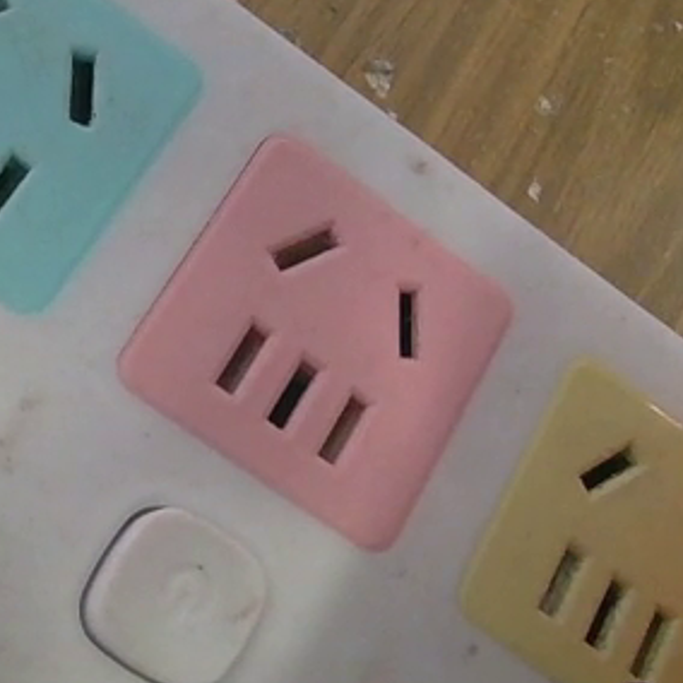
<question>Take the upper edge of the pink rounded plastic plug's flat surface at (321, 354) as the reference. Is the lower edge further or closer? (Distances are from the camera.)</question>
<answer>closer</answer>
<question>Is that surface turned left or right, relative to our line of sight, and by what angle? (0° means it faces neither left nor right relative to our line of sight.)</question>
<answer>25 degrees right</answer>
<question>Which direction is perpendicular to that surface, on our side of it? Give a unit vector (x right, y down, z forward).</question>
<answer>x=0.42, y=-0.25, z=-0.87</answer>
